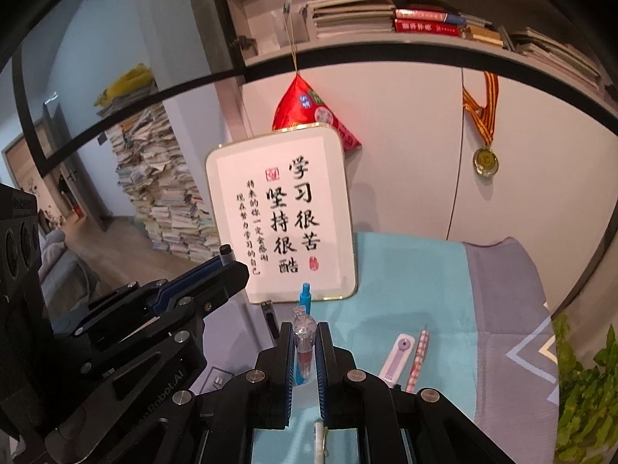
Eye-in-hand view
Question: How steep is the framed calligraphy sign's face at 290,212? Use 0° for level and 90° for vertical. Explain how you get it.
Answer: Normal (right, down, forward): x=-0.13, y=0.22, z=-0.97
Up: x=-0.18, y=-0.78, z=-0.60
Result: 65 degrees

